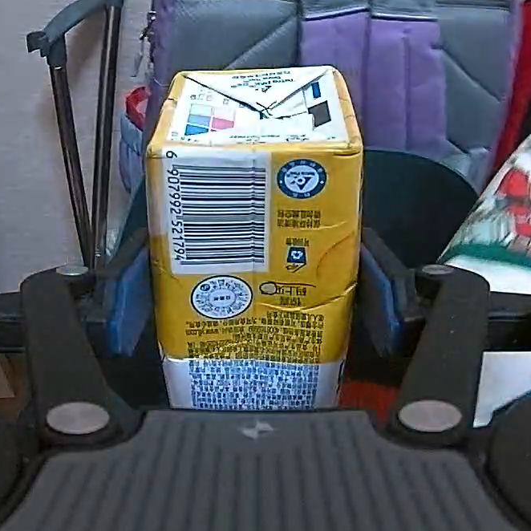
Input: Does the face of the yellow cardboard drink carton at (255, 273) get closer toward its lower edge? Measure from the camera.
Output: No.
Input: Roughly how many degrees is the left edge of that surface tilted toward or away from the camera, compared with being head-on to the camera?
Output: Away by 1°.
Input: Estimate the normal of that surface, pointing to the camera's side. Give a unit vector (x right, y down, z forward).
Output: x=0.00, y=0.53, z=-0.85
